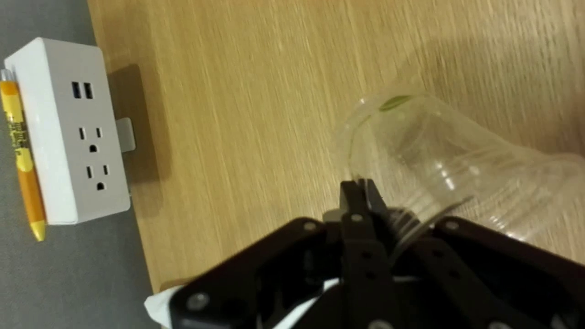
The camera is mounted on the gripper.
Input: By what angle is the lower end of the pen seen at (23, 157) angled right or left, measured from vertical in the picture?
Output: right by 12 deg
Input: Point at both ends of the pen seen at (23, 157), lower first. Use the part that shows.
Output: (40, 241) and (5, 69)
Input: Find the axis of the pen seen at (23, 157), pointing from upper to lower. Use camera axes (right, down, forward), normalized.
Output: [0.18, 0.98, 0.02]
